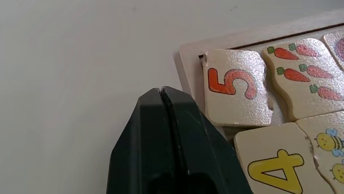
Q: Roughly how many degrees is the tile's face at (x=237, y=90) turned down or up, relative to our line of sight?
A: 26° up
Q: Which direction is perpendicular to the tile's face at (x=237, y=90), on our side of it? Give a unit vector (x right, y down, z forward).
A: (-0.01, -0.40, -0.91)
